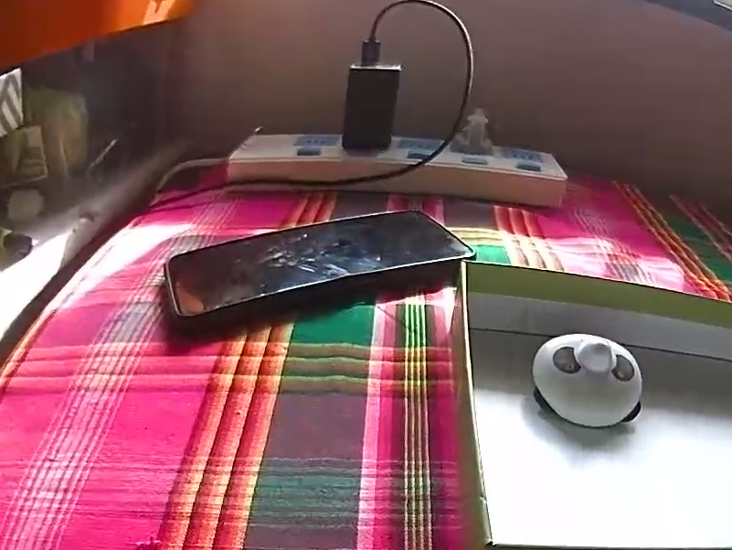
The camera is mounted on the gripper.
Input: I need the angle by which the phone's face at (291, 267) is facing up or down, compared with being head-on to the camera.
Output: 63° up
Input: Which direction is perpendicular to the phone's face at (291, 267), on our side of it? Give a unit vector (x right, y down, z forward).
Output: [0.03, -0.88, -0.47]
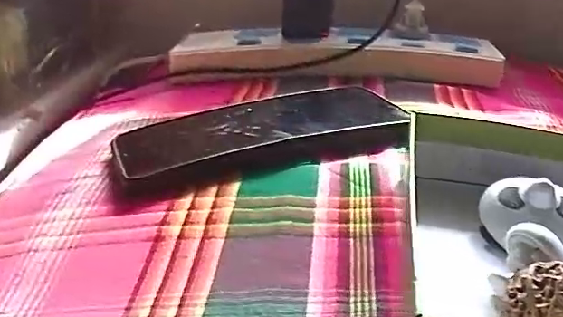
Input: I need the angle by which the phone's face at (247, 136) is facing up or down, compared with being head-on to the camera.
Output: 68° up
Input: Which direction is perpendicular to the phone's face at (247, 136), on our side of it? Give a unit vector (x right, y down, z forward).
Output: [-0.03, -0.91, -0.42]
